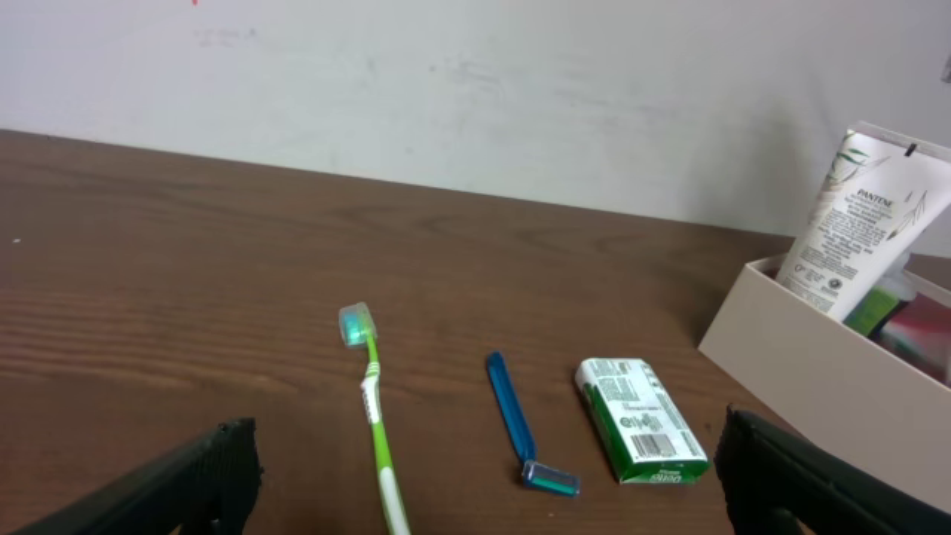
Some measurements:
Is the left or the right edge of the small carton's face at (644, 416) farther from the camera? Right
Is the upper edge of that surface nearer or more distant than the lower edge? More distant
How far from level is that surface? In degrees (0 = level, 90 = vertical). 2 degrees
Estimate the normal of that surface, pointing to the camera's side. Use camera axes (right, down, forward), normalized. (0.18, -0.82, -0.54)
